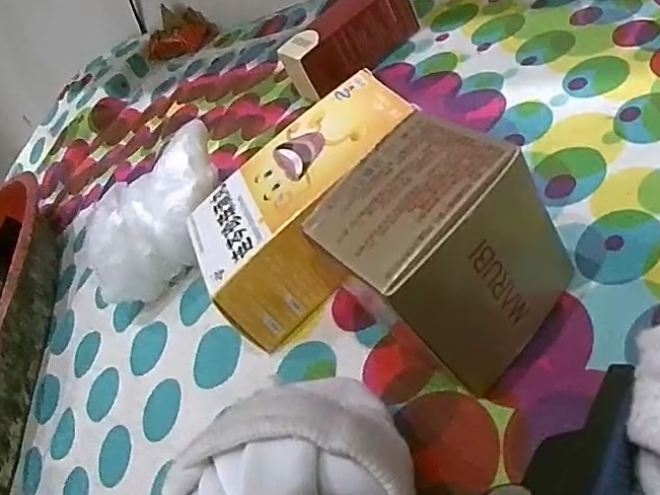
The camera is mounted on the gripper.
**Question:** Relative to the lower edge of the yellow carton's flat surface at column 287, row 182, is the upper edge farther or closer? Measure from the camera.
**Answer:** Farther.

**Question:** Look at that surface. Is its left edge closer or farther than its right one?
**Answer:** Farther.

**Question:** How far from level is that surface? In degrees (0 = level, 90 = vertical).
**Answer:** 1°.

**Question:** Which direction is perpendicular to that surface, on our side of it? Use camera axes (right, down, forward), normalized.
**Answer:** (-0.53, -0.60, -0.59)

